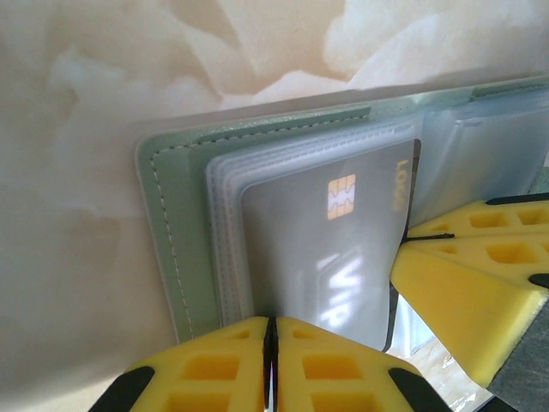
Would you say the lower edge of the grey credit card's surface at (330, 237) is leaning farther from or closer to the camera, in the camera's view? farther
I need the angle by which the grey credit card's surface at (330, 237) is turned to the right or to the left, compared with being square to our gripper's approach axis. right by 28 deg
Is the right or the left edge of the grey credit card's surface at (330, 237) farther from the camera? right
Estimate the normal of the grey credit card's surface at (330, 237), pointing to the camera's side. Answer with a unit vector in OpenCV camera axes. x=0.48, y=0.34, z=-0.81
